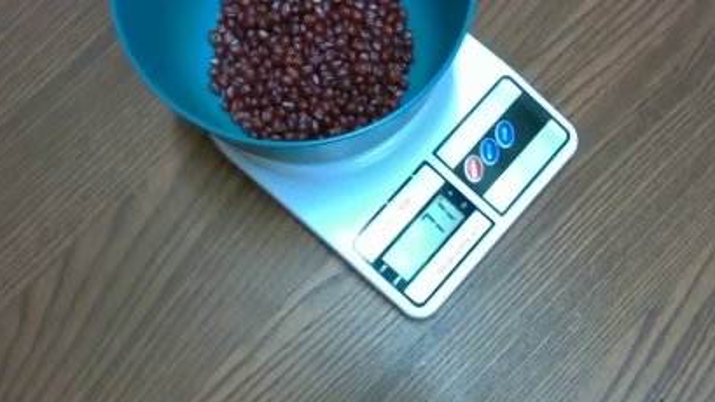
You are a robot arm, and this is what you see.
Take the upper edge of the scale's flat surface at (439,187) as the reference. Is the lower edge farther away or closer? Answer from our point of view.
closer
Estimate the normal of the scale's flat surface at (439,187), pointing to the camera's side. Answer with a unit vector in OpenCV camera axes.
[0.01, -0.24, -0.97]
